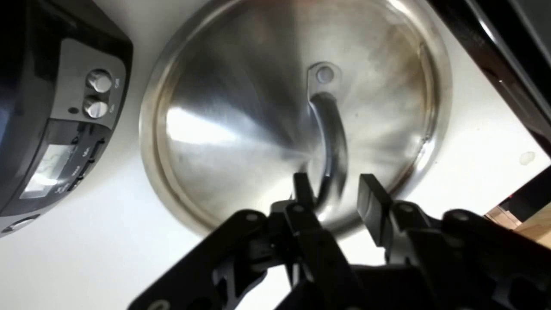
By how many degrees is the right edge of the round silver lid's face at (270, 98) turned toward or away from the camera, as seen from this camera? Away by 8°.
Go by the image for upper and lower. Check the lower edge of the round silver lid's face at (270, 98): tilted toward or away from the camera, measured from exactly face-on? Away.
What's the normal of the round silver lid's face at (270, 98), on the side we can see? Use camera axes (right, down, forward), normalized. (0.15, 0.44, -0.89)
